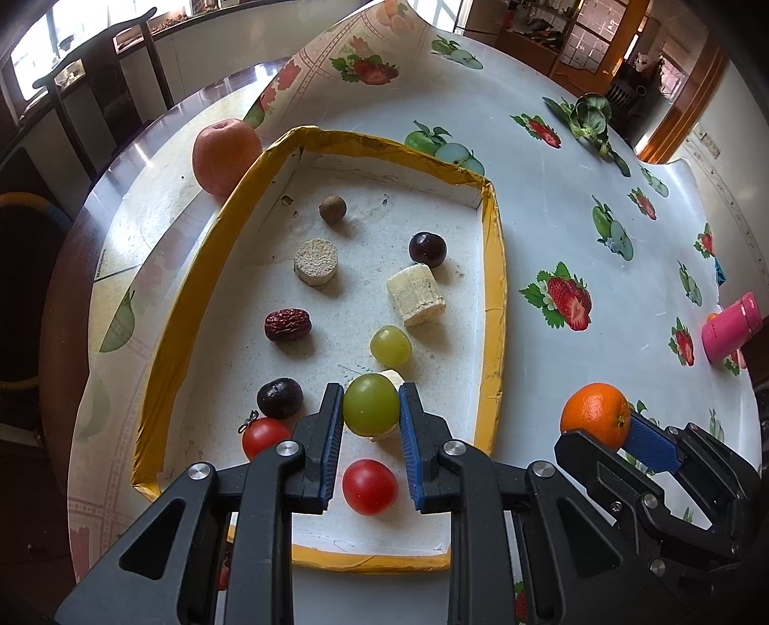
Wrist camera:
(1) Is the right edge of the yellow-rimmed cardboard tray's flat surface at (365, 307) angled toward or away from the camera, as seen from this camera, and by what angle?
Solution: Away by 6°.
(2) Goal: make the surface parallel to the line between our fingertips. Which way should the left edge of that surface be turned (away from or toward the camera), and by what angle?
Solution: Turn it away from the camera by 6°.
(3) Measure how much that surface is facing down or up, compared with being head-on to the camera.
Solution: Up by 25°.
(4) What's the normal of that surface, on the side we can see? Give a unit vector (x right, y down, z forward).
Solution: (0.16, -0.40, -0.90)
